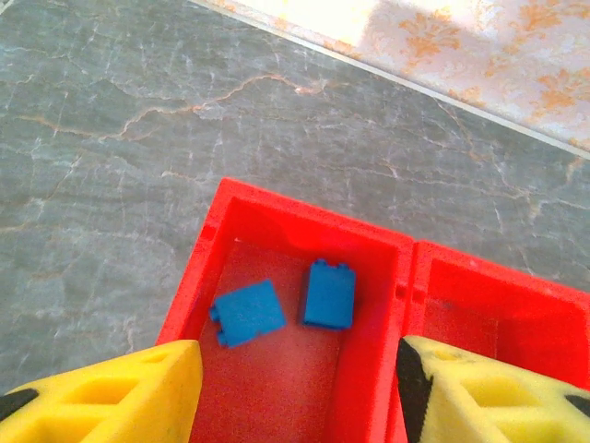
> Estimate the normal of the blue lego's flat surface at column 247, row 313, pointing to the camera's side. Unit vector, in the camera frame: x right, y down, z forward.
(0.16, -0.31, -0.94)
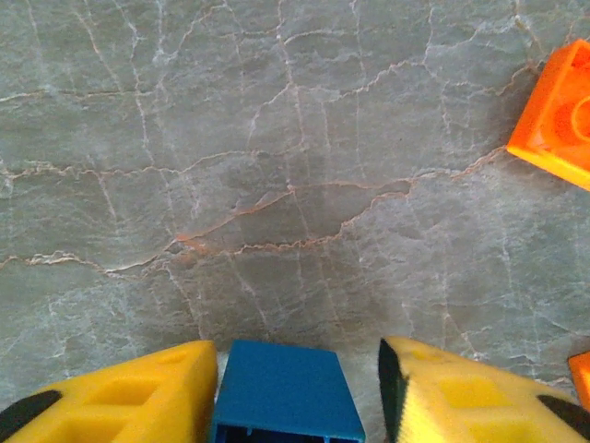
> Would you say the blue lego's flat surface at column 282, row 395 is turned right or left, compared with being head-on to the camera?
Right
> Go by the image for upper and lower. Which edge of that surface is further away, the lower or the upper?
The upper edge
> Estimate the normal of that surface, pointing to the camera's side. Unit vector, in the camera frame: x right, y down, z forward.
(0.14, -0.99, -0.09)
